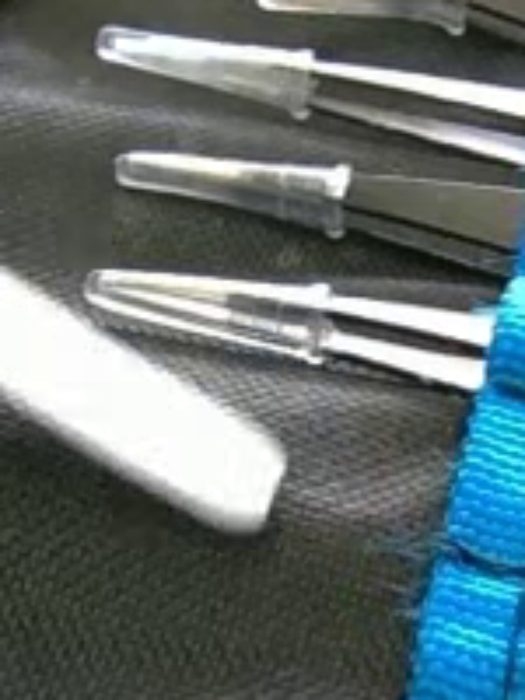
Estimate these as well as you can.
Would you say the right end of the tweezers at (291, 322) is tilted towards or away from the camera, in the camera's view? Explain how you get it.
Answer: Ends: right (489, 352); left (85, 291)
Axis, left to right (right, down, forward): (0.97, 0.13, -0.22)
Result: Towards.
